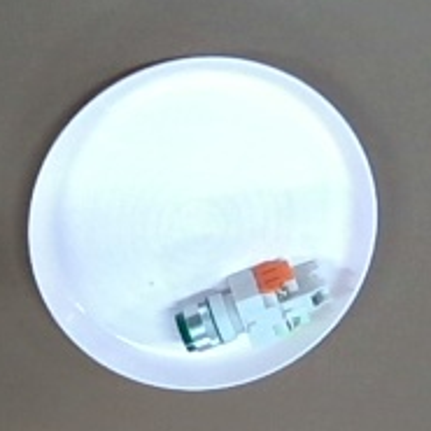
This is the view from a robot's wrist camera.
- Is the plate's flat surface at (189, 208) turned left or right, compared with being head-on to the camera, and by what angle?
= 6 degrees right
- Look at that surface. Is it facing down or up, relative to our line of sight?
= Down
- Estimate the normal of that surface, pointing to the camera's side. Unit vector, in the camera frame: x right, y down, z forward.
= [0.12, 0.31, -0.94]
